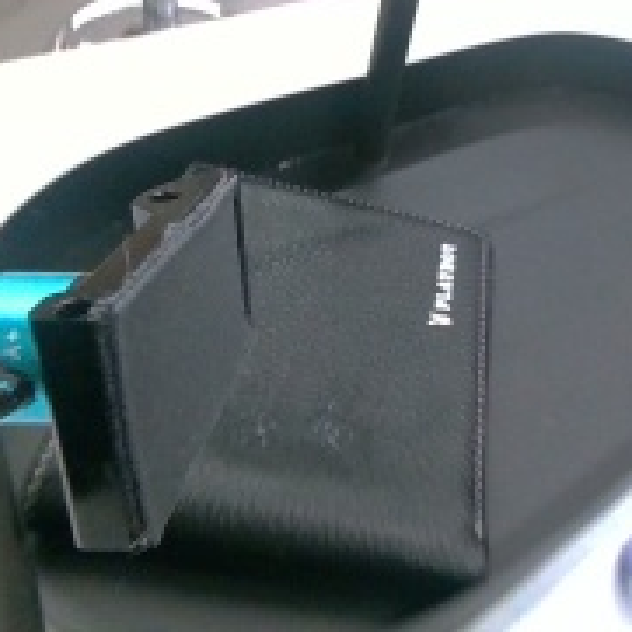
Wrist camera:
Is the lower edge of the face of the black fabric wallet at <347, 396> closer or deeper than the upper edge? closer
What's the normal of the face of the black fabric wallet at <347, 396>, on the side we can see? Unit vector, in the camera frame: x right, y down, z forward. x=0.12, y=-0.60, z=-0.79
